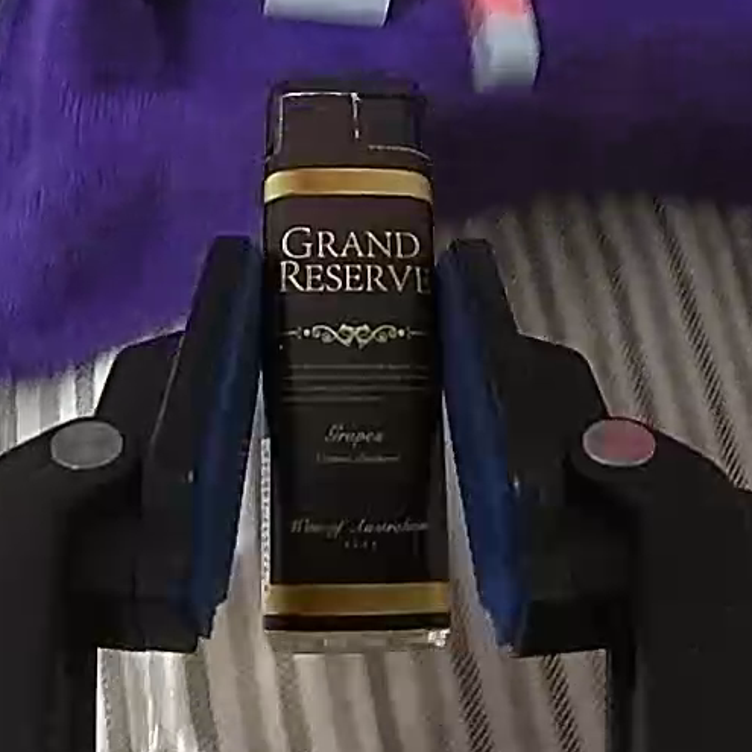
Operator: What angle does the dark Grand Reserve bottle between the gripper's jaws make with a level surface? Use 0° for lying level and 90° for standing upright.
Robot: 5 deg
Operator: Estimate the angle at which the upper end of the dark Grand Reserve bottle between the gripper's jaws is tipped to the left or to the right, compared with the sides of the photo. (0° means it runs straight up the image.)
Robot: left by 1 deg
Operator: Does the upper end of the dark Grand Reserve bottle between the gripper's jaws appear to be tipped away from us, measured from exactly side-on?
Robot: yep
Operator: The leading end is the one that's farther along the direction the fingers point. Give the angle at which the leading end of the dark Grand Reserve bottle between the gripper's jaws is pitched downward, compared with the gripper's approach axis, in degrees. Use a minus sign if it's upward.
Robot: -44
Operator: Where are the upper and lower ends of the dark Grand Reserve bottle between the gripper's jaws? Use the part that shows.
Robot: (346, 85) and (357, 651)
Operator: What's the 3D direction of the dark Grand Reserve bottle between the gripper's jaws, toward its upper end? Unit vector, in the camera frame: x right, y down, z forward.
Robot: x=-0.03, y=-0.99, z=0.17
